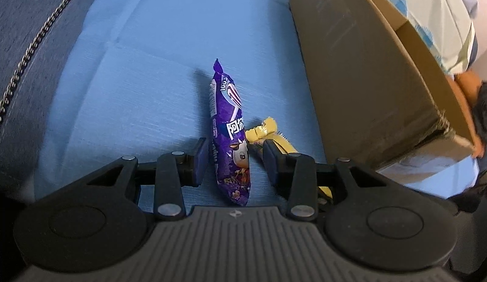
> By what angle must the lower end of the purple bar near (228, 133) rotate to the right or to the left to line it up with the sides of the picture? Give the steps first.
Ends: lower (237, 207); upper (220, 58)
Result: turn it 6 degrees to the left
